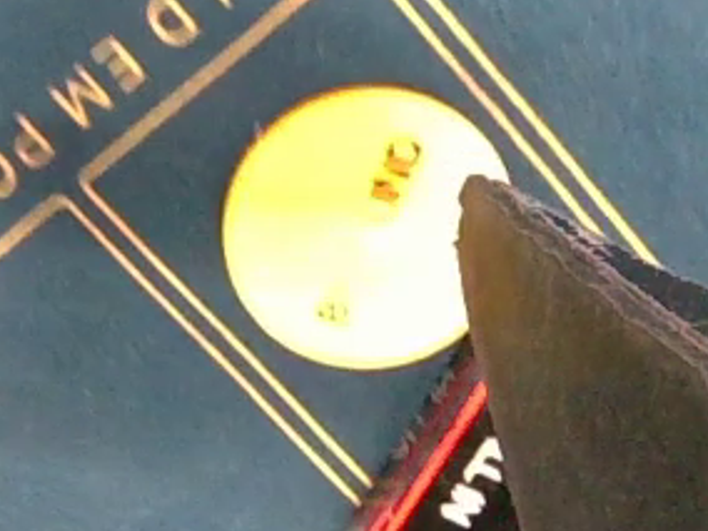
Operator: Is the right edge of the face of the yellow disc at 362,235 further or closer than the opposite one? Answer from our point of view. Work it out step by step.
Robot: Normal (right, down, forward): (0.13, 0.37, -0.92)
Result: further
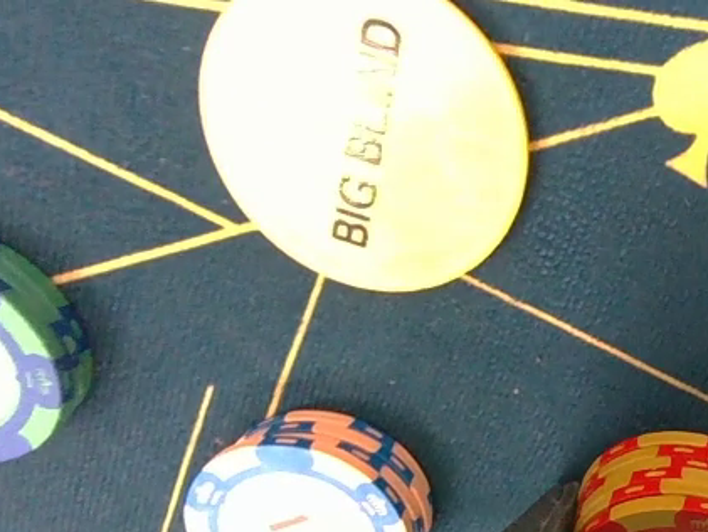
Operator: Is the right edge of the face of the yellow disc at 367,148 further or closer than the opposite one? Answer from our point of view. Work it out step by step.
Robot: Normal (right, down, forward): (-0.34, 0.33, -0.88)
Result: closer
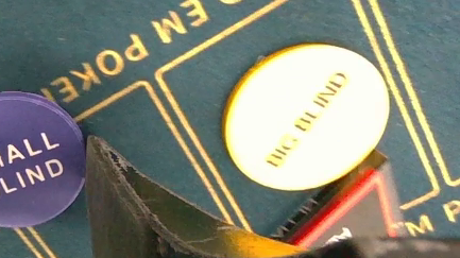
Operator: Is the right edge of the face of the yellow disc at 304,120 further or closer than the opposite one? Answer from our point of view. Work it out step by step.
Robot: Normal (right, down, forward): (0.34, 0.39, -0.86)
Result: further
